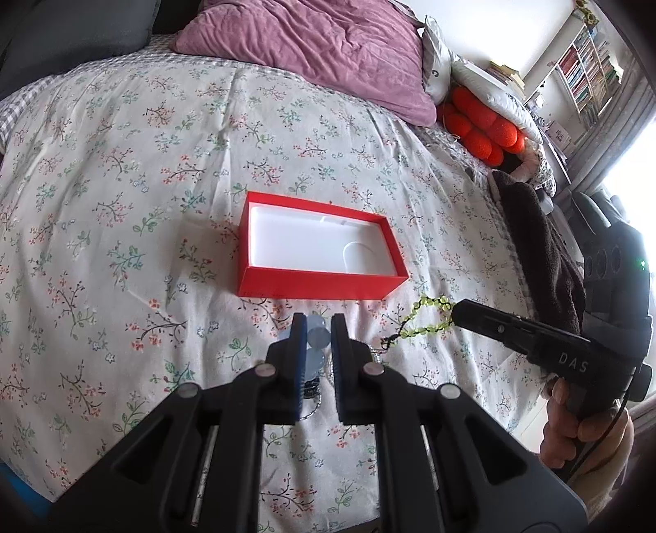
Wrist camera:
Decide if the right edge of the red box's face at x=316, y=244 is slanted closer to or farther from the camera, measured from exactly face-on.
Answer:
farther
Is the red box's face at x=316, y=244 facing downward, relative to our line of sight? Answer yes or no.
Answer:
no
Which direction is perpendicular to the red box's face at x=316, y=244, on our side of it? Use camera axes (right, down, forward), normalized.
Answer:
x=0.43, y=-0.42, z=-0.80
